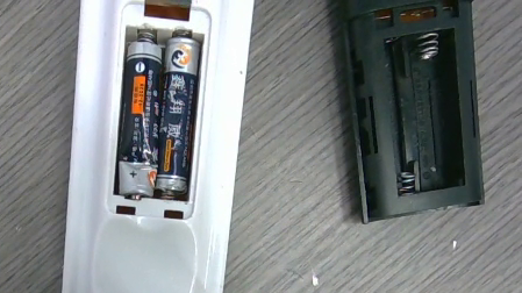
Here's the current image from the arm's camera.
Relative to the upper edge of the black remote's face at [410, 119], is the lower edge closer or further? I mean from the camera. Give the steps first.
Normal (right, down, forward): x=0.32, y=-0.14, z=-0.94
Result: Closer

